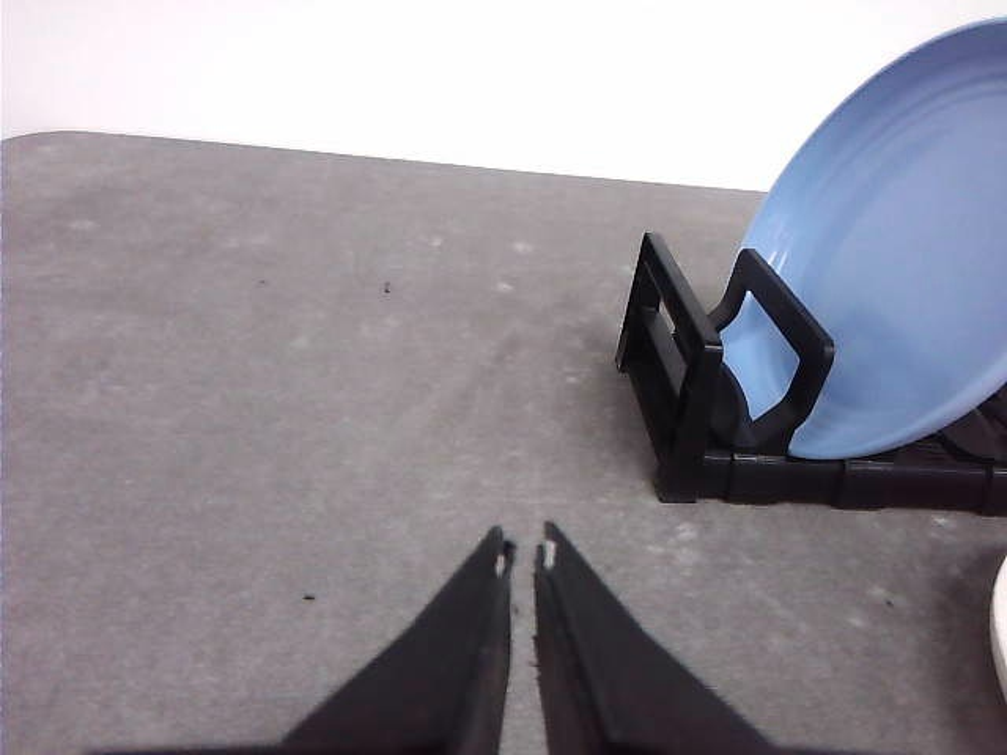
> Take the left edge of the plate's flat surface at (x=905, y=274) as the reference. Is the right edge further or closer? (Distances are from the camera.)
Closer
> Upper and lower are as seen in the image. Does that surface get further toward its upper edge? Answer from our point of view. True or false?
True
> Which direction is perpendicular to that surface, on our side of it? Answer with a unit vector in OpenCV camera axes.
x=-0.91, y=-0.34, z=-0.24
